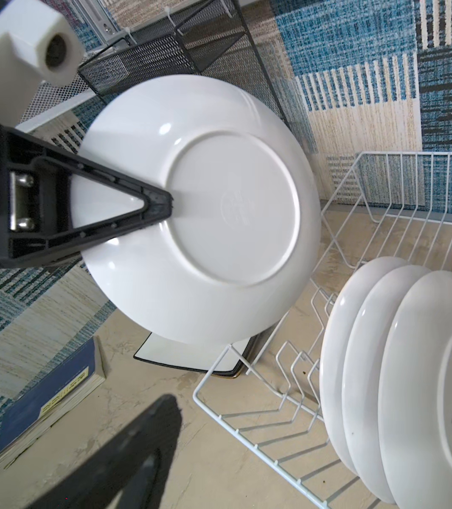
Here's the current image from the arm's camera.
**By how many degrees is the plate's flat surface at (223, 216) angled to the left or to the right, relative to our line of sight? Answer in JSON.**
{"direction": "right", "degrees": 15}

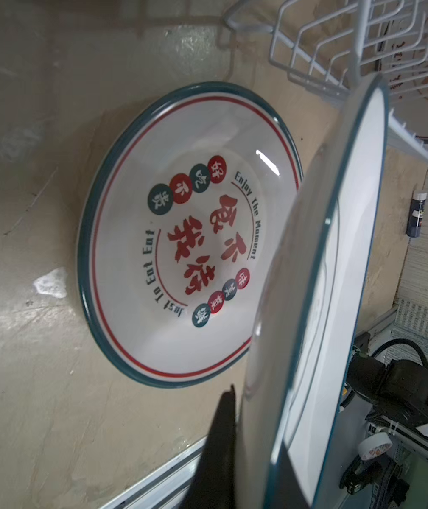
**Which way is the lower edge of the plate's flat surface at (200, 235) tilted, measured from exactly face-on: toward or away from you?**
away

